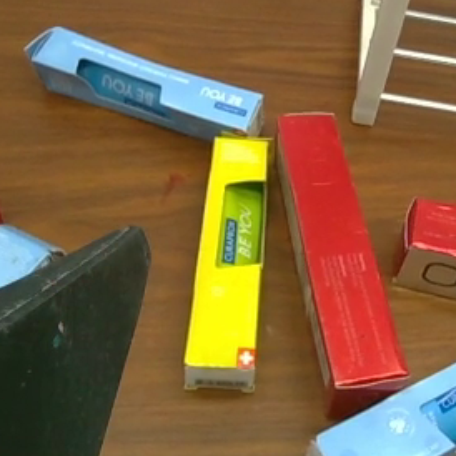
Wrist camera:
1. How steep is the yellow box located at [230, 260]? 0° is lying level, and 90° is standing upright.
2°
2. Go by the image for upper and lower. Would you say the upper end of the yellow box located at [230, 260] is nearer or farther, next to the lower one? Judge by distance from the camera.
farther
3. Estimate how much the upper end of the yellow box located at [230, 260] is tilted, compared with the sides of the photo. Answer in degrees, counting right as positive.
4
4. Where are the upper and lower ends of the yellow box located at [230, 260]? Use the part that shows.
[239, 138] and [222, 391]
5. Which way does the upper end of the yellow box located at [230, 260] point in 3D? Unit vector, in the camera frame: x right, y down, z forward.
x=0.05, y=-0.80, z=0.60
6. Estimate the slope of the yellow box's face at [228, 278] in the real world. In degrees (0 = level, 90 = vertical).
1°
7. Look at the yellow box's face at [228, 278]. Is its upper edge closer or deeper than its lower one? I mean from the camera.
deeper
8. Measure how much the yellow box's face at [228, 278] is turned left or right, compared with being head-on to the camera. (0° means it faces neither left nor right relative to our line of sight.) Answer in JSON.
{"direction": "none", "degrees": 0}
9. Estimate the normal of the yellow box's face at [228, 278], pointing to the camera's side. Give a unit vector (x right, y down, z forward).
x=0.01, y=-0.56, z=-0.83
